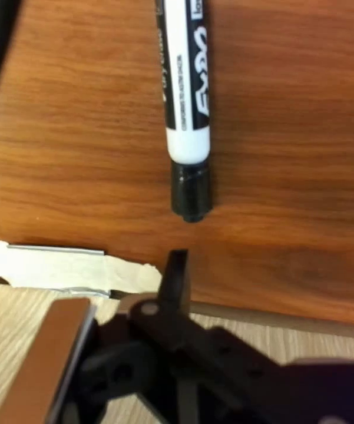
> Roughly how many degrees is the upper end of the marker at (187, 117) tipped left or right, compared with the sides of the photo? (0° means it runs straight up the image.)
left by 3°
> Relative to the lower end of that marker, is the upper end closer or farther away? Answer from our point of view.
closer
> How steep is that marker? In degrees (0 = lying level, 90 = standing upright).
3°
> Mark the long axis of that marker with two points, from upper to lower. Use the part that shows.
(180, 0) and (193, 222)
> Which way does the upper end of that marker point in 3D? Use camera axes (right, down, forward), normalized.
(-0.07, -0.86, -0.50)
